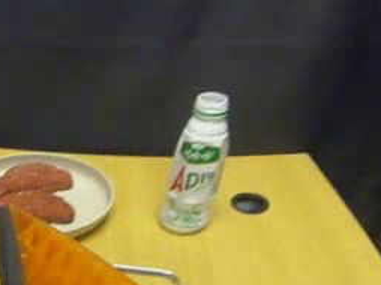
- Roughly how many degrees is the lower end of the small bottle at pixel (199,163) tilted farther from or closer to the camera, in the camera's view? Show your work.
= Ends: lower (180,233); upper (212,92)
Axis, upper to lower (right, down, forward): x=-0.14, y=0.91, z=0.39
Result: Farther by 26 deg
